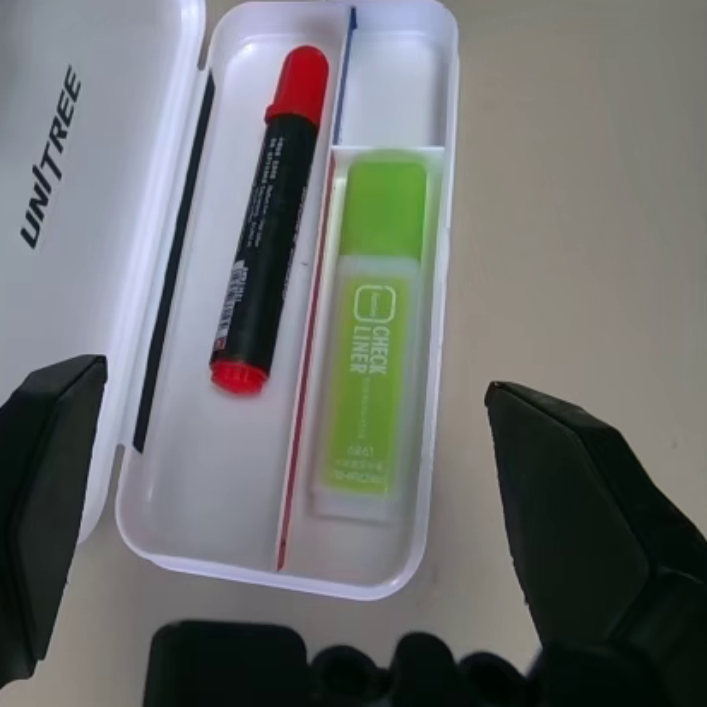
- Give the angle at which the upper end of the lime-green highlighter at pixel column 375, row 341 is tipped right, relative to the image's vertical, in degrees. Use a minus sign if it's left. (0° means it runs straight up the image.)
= 4
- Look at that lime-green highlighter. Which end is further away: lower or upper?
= upper
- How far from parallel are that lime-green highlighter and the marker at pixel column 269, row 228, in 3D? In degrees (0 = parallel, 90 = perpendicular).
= 6 deg
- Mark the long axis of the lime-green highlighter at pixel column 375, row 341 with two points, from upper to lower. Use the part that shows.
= column 386, row 158 and column 363, row 519
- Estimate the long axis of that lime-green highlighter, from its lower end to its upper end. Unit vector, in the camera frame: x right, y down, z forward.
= [0.07, -0.95, 0.31]
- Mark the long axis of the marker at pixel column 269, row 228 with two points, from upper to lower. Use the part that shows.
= column 310, row 46 and column 232, row 393
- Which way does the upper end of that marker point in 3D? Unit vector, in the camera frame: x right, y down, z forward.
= [0.16, -0.93, 0.33]
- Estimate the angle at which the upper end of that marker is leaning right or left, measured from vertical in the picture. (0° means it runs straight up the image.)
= 13 deg right
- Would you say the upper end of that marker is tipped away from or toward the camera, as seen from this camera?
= away
